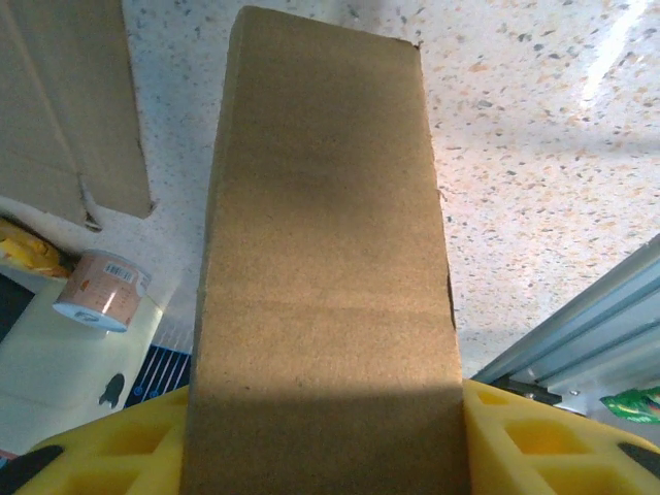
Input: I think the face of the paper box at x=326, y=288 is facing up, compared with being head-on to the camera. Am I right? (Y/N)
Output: Y
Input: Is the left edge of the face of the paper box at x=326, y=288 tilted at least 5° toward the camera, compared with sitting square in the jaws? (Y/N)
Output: Y
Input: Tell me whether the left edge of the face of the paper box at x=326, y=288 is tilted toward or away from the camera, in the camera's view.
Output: toward
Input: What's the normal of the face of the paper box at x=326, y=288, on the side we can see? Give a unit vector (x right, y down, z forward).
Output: [0.26, -0.37, -0.89]
